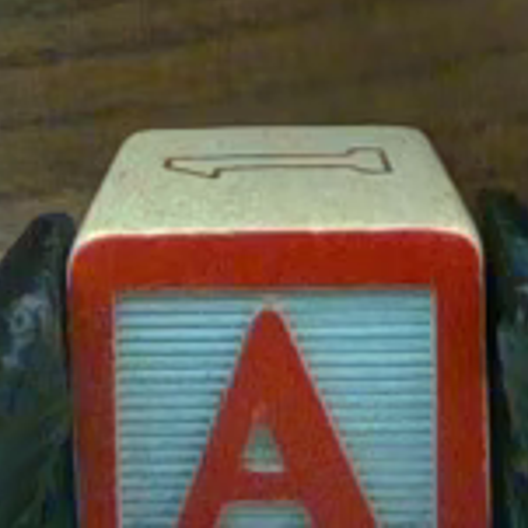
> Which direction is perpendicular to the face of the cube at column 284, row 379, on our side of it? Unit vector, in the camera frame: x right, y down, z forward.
[0.02, 0.28, -0.96]
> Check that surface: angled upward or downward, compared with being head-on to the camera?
down
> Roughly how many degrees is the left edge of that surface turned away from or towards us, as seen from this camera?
towards by 2°
